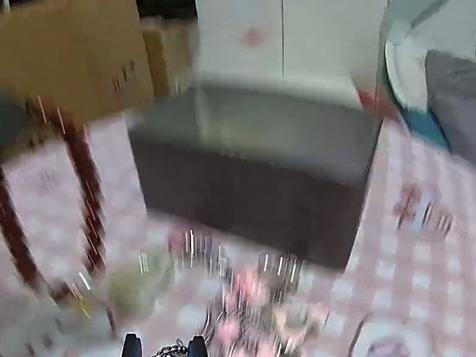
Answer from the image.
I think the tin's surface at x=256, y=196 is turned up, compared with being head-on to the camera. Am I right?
no
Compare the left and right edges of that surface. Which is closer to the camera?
the right edge
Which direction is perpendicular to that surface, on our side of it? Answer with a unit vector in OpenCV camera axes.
[-0.41, 0.53, -0.74]
